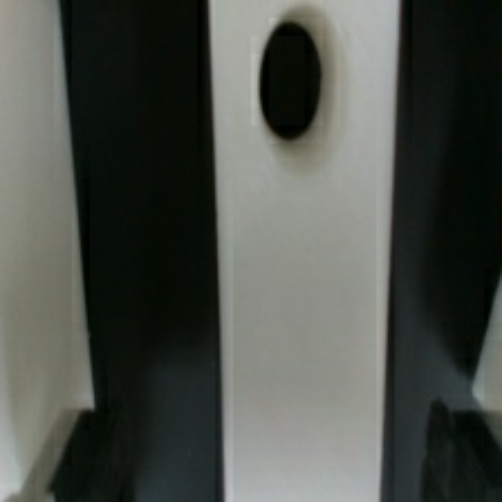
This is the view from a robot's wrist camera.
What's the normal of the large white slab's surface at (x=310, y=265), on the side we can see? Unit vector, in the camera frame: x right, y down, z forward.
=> (-0.02, 0.26, -0.97)
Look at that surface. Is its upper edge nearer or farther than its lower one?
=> Nearer
